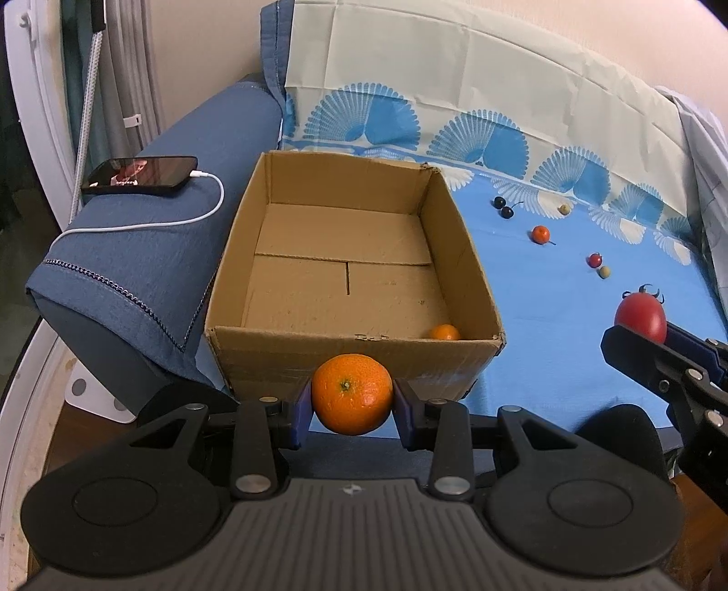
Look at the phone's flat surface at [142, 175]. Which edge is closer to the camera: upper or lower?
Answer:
The lower edge
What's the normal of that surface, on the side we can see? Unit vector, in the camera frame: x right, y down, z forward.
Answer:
(0.19, -0.62, -0.76)
